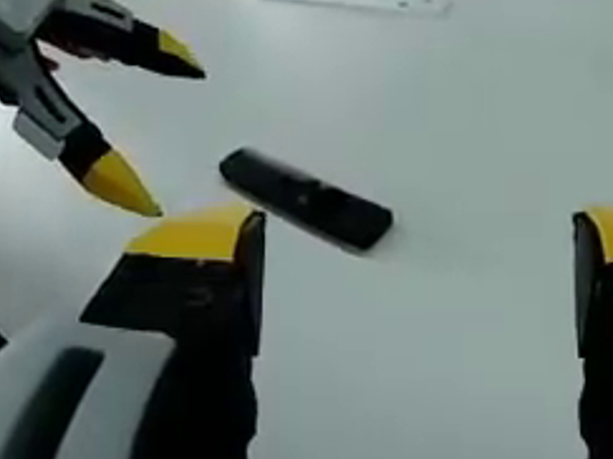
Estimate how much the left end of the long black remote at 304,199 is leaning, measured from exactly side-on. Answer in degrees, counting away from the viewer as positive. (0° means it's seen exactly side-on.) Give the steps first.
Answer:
Ends: left 224,157; right 385,237
Axis, right to left (right, down, forward): (-0.73, -0.39, 0.56)
Result: 37
